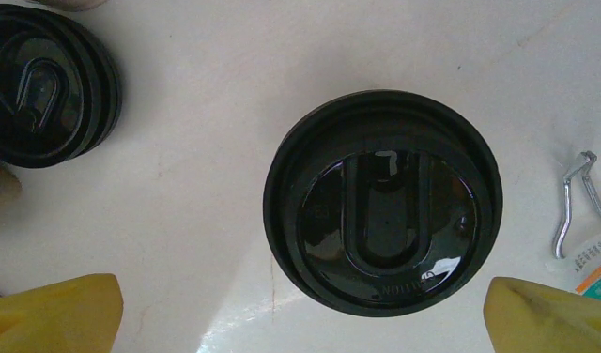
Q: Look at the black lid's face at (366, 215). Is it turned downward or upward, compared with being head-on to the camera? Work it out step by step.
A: Normal (right, down, forward): (-0.08, 0.34, -0.94)
Result: Down
